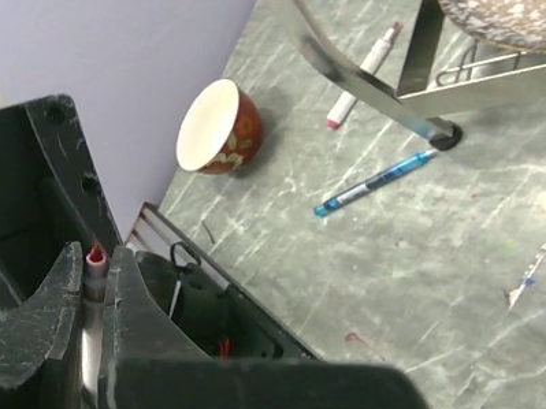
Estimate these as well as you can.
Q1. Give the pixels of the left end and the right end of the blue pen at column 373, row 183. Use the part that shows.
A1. column 315, row 213 and column 436, row 151

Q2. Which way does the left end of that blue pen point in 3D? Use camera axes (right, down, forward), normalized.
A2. (-0.68, 0.40, 0.61)

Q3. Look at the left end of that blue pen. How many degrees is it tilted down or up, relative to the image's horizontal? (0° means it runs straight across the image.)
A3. Down by 27 degrees.

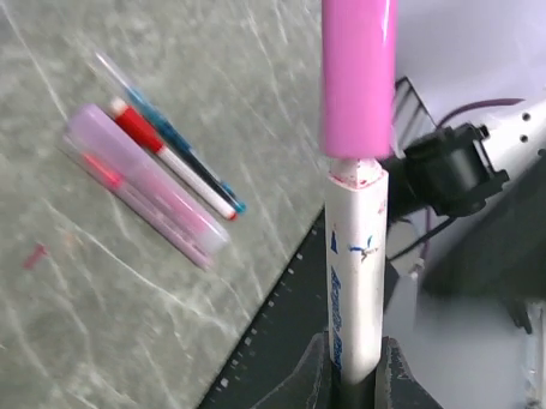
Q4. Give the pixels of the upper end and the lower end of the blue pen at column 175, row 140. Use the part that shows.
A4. column 96, row 53 and column 242, row 212

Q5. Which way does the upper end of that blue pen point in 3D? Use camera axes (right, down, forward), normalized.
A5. (-0.65, -0.74, -0.17)

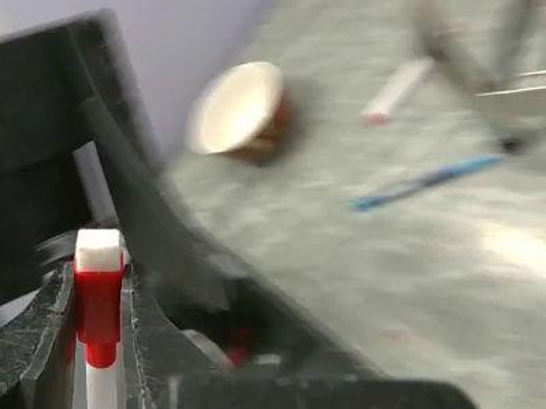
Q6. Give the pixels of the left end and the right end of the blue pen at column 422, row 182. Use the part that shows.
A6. column 351, row 208 and column 501, row 154

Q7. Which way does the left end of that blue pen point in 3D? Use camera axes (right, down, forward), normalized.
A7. (-0.78, 0.33, 0.54)

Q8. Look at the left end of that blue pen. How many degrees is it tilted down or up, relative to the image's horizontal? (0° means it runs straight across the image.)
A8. Down by 20 degrees.

